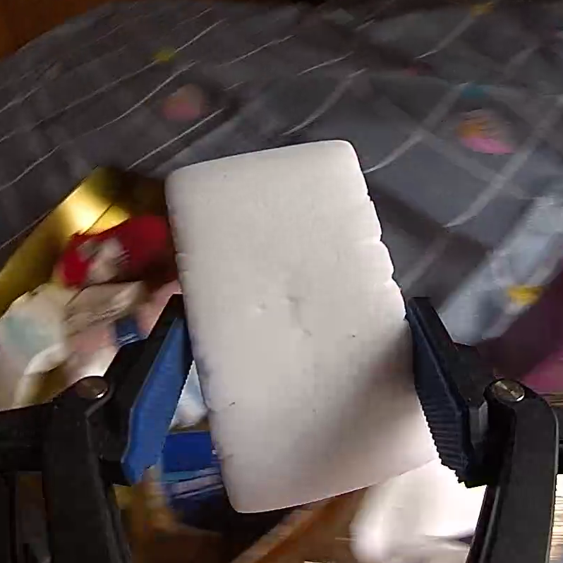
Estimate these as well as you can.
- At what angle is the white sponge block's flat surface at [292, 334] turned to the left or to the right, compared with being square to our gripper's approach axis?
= 7° right
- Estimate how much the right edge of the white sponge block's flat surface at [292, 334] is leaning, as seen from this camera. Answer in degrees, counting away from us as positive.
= 5
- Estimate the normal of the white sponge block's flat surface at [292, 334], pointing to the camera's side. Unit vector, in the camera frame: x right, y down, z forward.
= [0.06, -0.15, -0.99]
